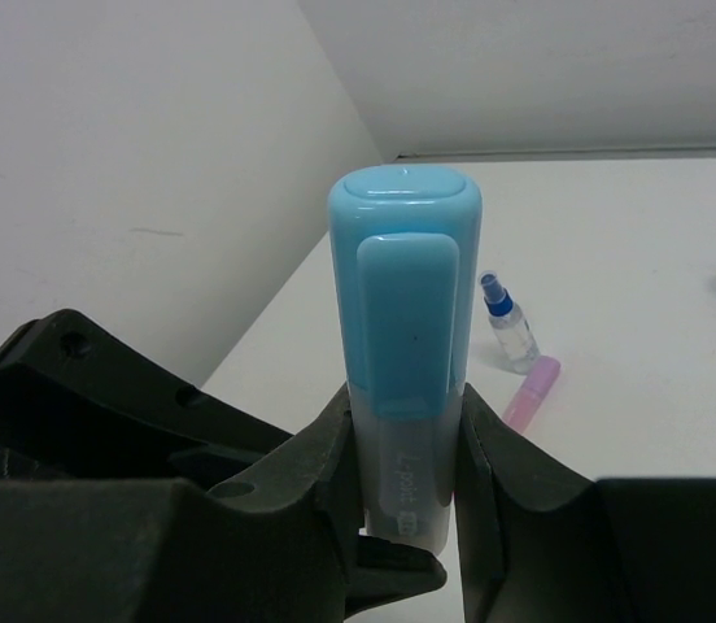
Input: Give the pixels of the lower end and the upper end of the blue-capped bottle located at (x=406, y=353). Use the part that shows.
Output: (x=406, y=552) and (x=406, y=165)
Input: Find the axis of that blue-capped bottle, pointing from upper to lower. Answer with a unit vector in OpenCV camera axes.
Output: (0.06, 0.77, 0.64)
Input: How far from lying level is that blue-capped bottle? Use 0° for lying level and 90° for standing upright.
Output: 64 degrees
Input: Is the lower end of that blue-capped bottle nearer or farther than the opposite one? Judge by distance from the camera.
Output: farther
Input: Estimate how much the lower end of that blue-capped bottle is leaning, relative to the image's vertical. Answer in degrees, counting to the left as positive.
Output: 0
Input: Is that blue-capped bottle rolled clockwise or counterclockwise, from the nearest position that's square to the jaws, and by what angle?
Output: CW by 1 degree
